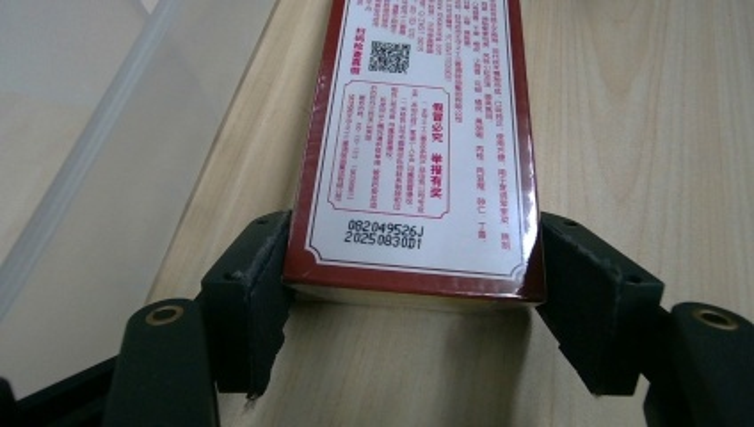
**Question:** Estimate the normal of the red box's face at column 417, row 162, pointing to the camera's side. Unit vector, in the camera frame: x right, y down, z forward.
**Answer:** [0.02, -0.38, -0.92]

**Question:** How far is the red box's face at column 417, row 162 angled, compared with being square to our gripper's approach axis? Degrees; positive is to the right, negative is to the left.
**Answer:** 2

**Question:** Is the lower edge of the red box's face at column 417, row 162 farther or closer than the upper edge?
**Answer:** Closer.

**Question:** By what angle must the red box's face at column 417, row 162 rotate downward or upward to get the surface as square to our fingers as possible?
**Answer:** Turn it 40° down.

